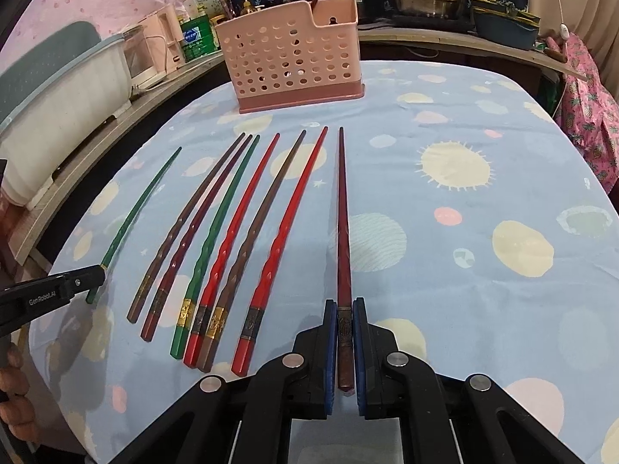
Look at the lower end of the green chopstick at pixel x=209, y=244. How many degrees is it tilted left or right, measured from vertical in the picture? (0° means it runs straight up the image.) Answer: Left by 20 degrees.
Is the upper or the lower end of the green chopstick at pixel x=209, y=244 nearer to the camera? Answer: Lower.
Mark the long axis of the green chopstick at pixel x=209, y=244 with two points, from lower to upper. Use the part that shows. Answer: x=175, y=358 and x=259, y=134
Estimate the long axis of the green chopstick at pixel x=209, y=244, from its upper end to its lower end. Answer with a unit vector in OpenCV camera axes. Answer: (-0.11, 0.77, -0.63)
